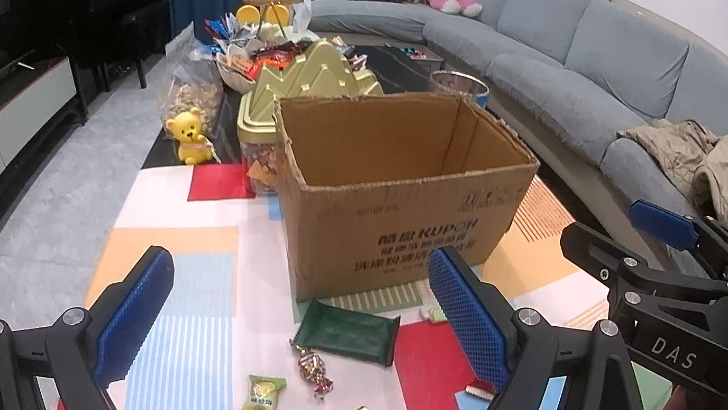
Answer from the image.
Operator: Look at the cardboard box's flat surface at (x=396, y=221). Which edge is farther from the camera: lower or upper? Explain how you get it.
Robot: Normal (right, down, forward): x=0.29, y=0.69, z=-0.67
Result: lower
